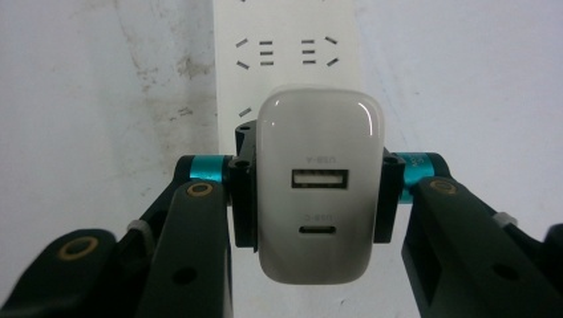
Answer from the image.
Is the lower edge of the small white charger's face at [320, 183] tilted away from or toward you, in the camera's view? away
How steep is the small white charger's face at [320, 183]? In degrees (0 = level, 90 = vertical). 17 deg
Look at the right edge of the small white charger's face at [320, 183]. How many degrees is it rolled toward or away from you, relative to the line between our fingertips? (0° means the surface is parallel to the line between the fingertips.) 2 deg toward
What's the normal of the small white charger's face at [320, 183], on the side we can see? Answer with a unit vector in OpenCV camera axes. x=-0.03, y=0.22, z=-0.98
